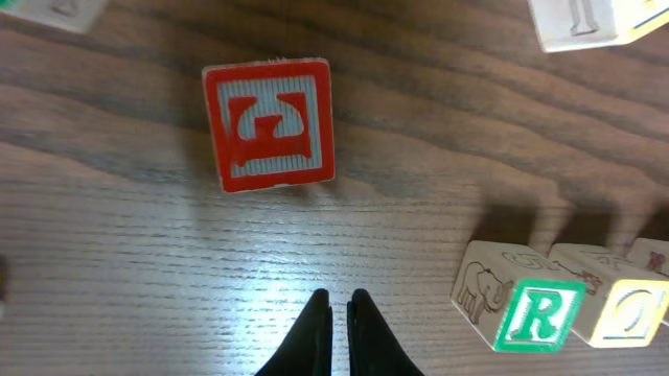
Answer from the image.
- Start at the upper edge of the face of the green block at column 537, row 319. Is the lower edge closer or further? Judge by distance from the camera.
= Further
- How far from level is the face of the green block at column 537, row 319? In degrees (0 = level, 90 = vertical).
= 1 deg
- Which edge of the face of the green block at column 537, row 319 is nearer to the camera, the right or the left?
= Left
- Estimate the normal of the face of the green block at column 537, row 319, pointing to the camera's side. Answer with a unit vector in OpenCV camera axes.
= x=0.17, y=0.27, z=-0.95
